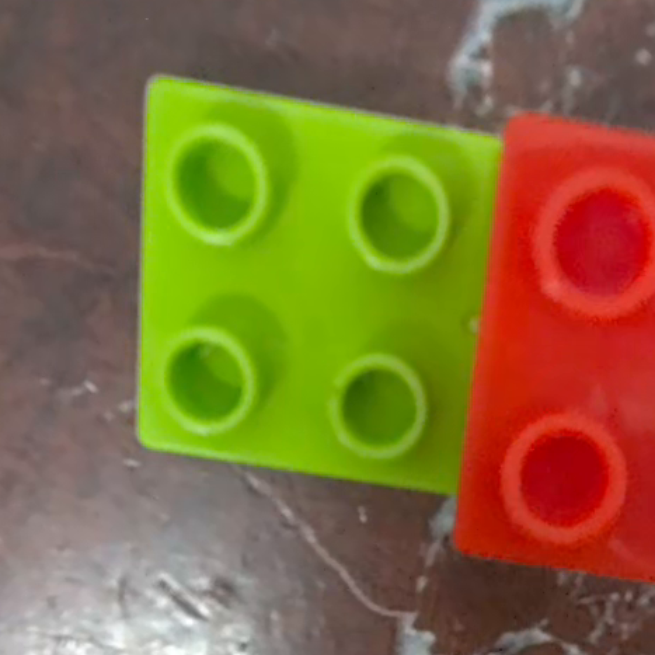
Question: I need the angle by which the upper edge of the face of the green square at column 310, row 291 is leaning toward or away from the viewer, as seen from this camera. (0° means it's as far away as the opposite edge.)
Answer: 3 degrees toward

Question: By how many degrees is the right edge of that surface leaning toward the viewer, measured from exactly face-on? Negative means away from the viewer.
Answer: 13

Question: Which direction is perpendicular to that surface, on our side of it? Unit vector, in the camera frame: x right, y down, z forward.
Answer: (-0.20, 0.08, -0.98)

